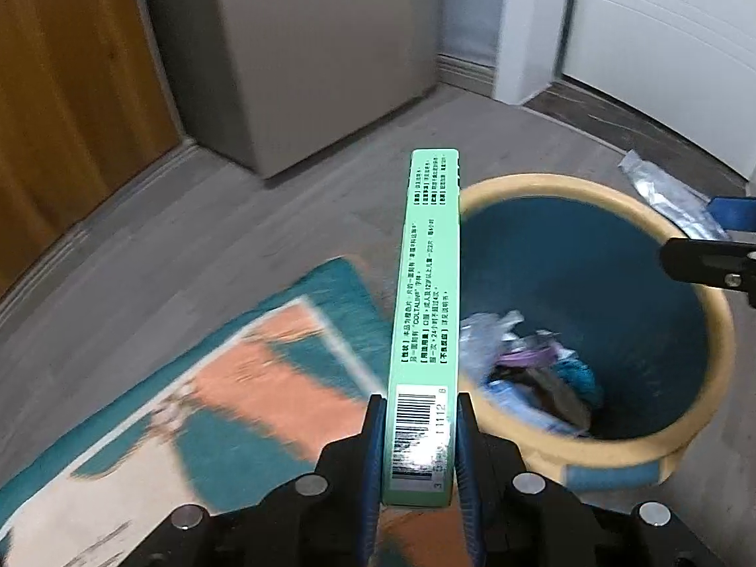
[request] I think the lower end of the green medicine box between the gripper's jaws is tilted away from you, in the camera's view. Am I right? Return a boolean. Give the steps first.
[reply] Ends: lower 415,509; upper 435,147
Axis, upper to lower (right, down, forward): [-0.11, 0.87, -0.49]
Result: false
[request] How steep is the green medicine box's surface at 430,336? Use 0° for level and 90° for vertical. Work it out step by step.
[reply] Normal (right, down, forward): [-0.10, -0.50, -0.86]
Up: [-0.07, -0.63, -0.78]
Result: 9°
